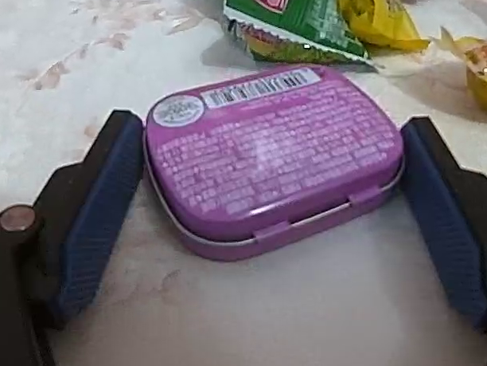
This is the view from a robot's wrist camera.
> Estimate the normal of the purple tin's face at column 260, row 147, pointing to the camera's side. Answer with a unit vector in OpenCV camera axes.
x=-0.01, y=-0.61, z=-0.80
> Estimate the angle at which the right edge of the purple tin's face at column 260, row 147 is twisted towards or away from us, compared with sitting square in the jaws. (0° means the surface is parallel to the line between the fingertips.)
0°
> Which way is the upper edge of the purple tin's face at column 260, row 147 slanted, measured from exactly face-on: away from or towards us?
away
